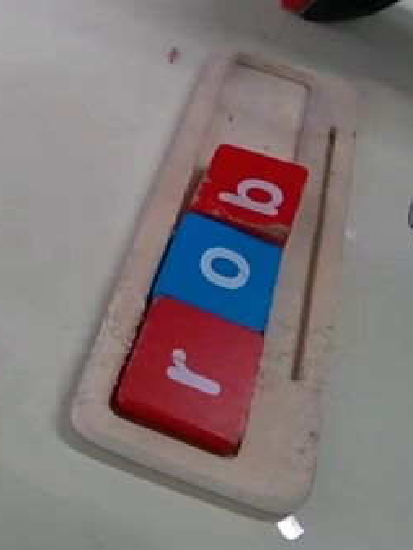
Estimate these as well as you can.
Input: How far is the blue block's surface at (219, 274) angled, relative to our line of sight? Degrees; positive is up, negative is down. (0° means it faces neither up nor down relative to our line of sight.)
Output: 35
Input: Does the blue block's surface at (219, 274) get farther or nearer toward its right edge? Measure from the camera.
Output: farther
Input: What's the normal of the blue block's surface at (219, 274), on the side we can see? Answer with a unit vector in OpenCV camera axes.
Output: [0.26, -0.56, -0.79]
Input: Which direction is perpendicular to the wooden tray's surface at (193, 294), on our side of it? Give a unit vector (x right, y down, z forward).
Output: [0.35, -0.53, -0.78]
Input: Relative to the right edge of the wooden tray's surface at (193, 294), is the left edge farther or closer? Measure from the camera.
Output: closer
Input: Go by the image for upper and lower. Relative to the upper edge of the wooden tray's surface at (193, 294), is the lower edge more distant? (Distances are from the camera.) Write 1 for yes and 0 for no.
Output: 0
